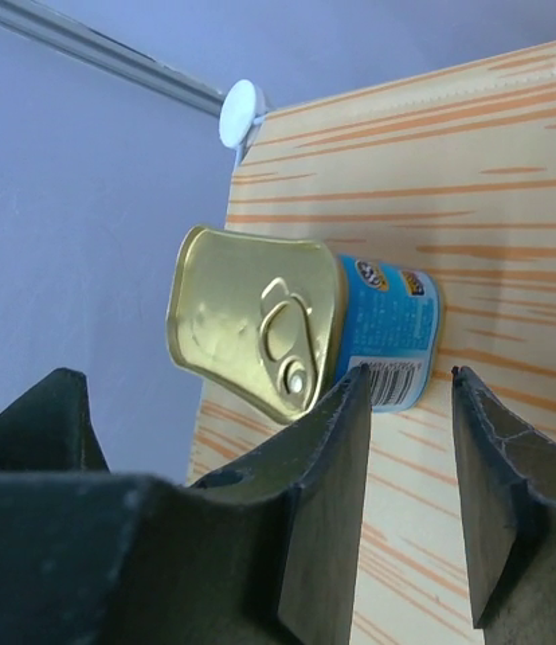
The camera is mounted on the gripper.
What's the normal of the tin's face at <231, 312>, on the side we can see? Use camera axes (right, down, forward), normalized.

x=-0.81, y=-0.05, z=-0.58

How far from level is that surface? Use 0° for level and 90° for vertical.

3 degrees

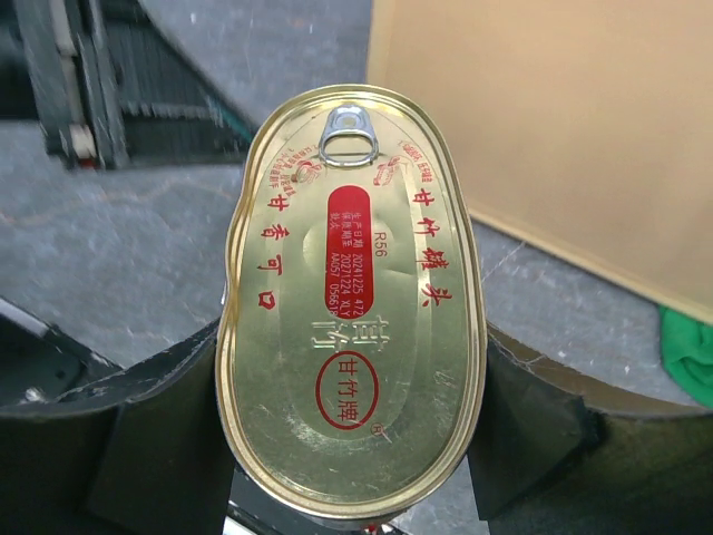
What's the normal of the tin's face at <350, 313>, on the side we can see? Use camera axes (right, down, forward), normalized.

x=0.01, y=-0.49, z=-0.87

